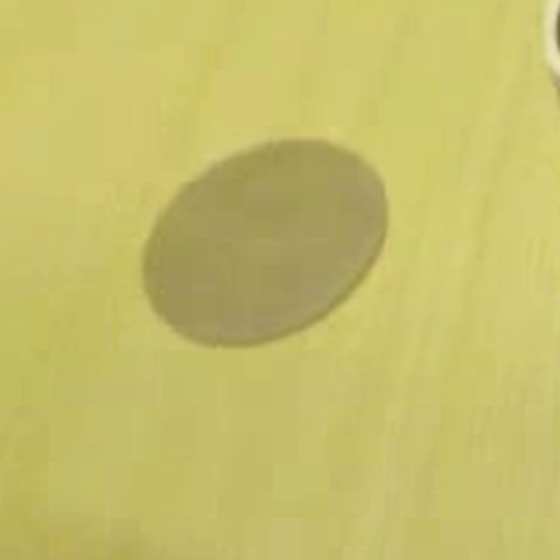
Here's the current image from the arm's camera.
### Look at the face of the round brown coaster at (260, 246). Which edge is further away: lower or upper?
Upper.

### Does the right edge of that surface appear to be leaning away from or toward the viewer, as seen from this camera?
Toward.

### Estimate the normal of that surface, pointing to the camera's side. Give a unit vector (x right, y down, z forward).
x=-0.39, y=-0.54, z=-0.74

